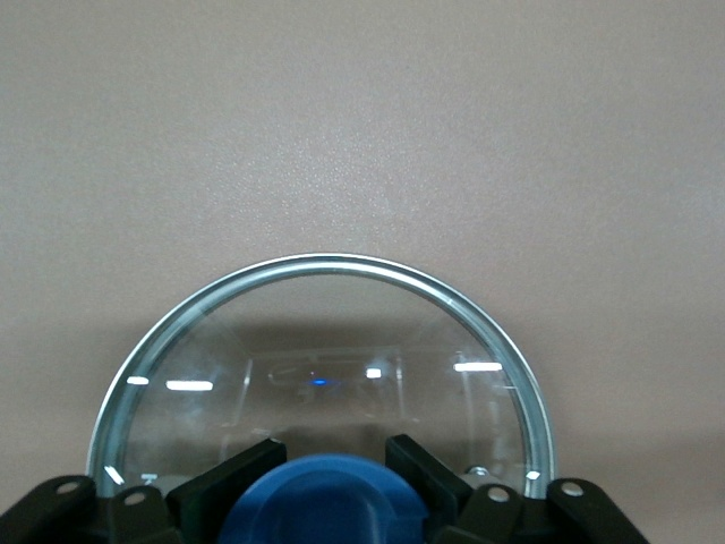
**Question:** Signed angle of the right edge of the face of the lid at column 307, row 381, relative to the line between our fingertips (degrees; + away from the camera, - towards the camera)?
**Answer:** 4

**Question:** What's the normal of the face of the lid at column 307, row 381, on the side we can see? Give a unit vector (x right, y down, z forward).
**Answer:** (0.06, 0.03, -1.00)

